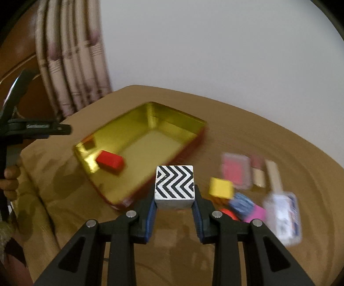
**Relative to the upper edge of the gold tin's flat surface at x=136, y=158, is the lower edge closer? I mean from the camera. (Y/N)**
Y

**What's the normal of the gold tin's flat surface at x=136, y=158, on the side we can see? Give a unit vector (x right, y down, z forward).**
x=-0.03, y=-0.75, z=-0.66

